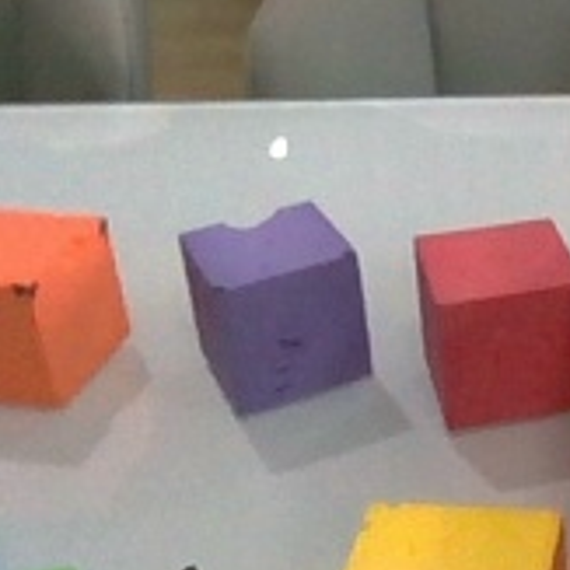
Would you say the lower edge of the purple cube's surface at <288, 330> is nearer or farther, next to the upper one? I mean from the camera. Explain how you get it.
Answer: Normal (right, down, forward): (0.32, 0.45, -0.83)
Result: farther
